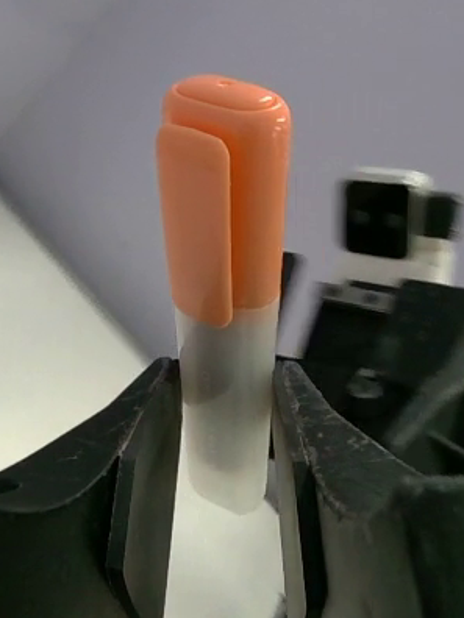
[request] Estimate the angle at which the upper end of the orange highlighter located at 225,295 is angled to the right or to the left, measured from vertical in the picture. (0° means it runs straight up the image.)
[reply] 0 degrees.
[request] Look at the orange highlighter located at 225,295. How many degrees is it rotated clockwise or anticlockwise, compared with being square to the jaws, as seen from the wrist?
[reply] 2 degrees clockwise.
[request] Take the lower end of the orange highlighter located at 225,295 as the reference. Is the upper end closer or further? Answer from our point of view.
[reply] Closer.
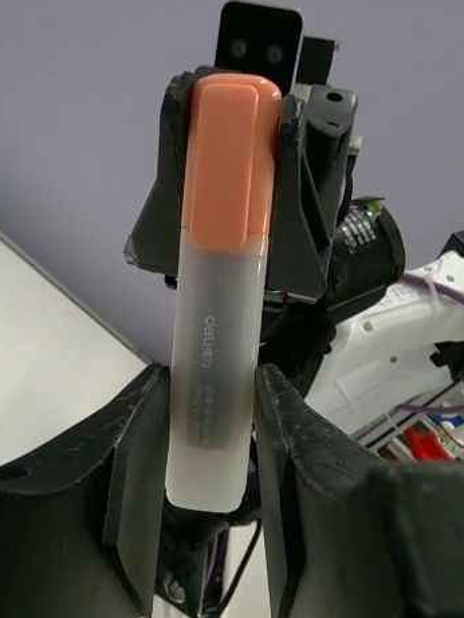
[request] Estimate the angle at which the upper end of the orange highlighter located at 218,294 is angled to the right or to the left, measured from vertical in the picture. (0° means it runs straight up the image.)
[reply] 6 degrees to the right.
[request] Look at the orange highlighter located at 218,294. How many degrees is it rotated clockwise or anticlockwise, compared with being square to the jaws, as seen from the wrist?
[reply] 9 degrees clockwise.
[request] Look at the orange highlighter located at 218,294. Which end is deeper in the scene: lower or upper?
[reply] The lower end.
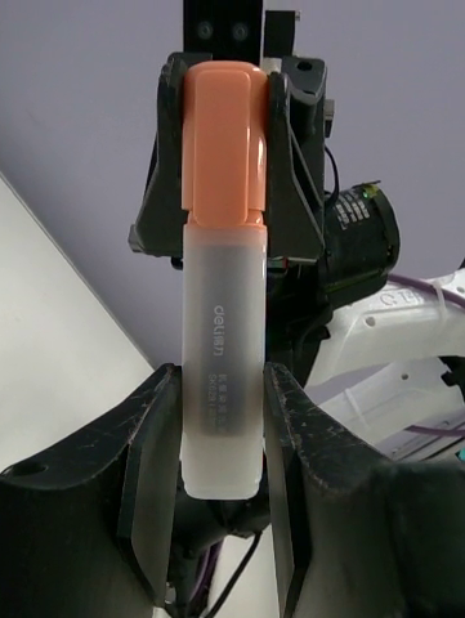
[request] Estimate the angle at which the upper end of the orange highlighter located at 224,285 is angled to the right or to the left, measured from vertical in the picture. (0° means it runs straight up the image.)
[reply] 1 degree to the right.
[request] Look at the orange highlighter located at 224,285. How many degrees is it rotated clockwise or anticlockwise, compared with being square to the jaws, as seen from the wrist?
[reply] 2 degrees clockwise.
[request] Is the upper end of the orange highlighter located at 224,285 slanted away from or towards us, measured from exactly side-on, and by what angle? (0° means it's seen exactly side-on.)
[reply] 4 degrees towards us.
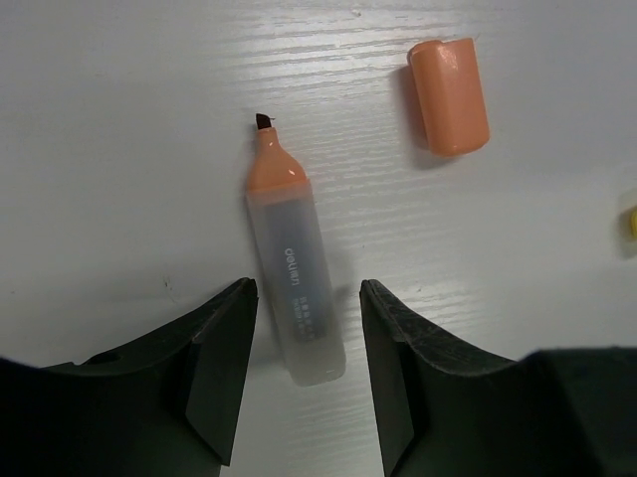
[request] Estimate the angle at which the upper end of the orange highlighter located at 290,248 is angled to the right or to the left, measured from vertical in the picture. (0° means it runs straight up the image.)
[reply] 12 degrees to the left.
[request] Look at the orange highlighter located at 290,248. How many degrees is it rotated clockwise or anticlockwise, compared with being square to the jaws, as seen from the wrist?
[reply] 13 degrees anticlockwise.
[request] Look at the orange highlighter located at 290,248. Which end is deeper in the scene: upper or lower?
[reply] The lower end.
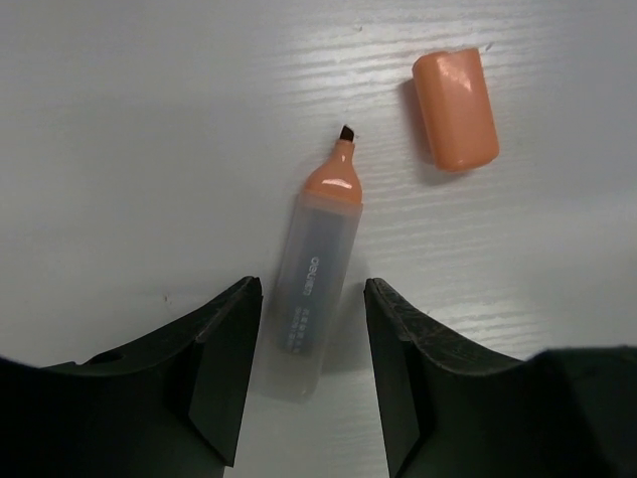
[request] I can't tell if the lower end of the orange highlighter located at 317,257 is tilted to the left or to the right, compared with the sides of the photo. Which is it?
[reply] To the left.
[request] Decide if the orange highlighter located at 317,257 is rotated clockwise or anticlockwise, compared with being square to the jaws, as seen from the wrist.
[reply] Clockwise.
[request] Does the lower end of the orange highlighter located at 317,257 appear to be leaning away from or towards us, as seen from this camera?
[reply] Away from us.
